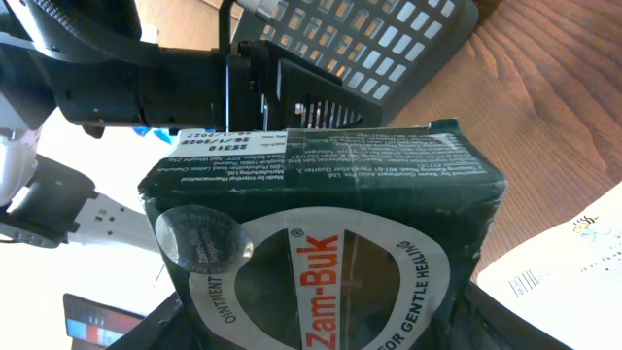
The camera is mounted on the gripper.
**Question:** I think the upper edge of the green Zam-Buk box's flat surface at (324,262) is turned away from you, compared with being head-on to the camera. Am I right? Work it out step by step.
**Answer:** Normal (right, down, forward): [0.01, 0.50, -0.87]
Result: no

